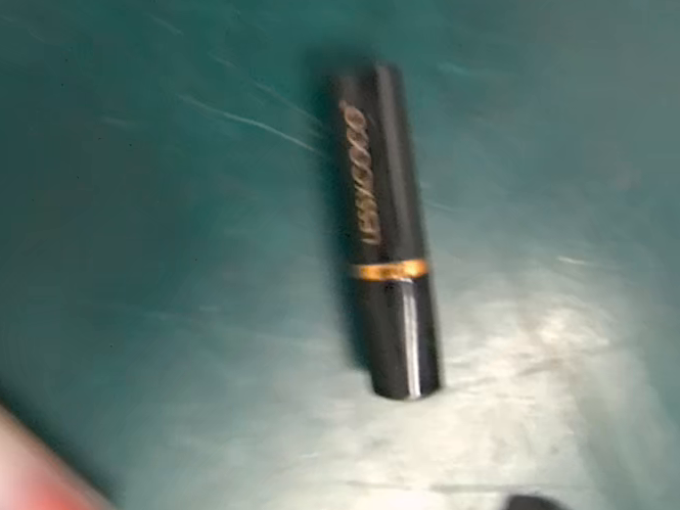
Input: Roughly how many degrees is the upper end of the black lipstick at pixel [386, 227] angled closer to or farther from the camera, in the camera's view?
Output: 8° closer to the camera.
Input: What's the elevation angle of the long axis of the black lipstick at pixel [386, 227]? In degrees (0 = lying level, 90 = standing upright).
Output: 1°.
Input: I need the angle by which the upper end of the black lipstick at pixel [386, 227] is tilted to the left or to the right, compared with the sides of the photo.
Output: 7° to the left.
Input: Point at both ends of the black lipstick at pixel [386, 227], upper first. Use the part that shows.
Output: [365, 64] and [409, 399]
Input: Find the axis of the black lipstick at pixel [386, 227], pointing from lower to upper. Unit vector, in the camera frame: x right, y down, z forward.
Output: [-0.12, -0.98, -0.16]
